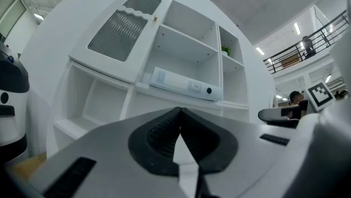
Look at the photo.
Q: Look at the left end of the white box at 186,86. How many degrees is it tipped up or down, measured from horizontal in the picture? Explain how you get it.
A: Ends: left 150,75; right 223,95
Result: 16° up
